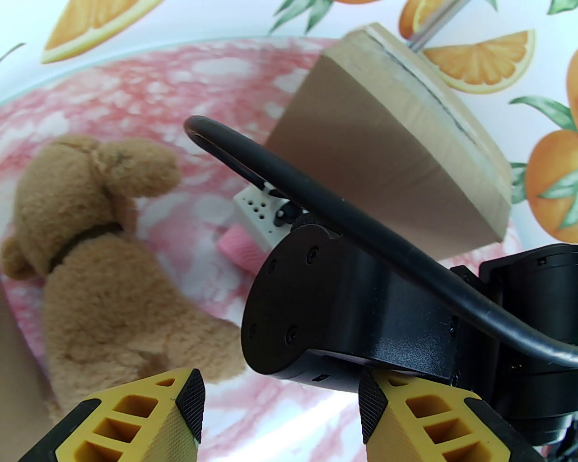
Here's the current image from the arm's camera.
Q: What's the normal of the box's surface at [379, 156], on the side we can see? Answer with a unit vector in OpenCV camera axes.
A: (-0.56, 0.70, -0.44)
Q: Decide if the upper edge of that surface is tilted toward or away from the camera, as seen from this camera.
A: Toward.
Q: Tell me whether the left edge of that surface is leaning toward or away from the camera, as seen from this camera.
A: Away.
